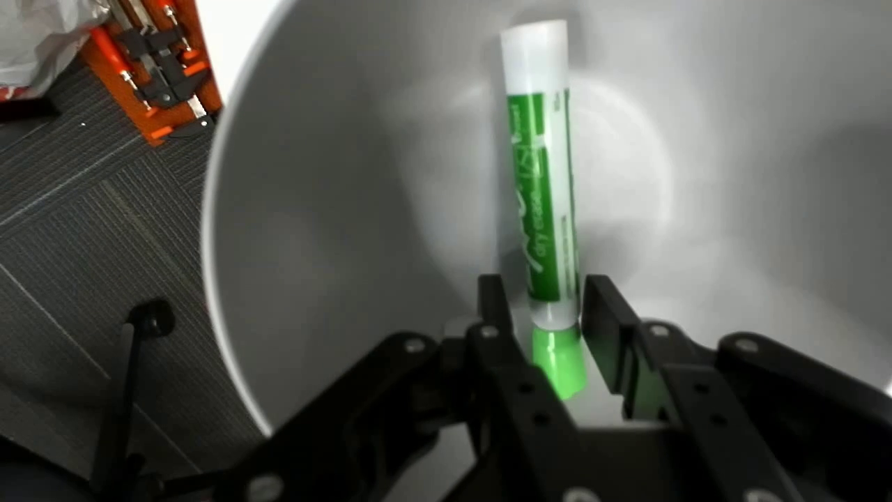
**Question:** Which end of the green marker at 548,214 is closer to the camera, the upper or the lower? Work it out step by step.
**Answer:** Ends: upper 531,22; lower 564,399
Axis, lower to upper (right, down, forward): x=-0.15, y=-0.93, z=-0.34
Result: Upper

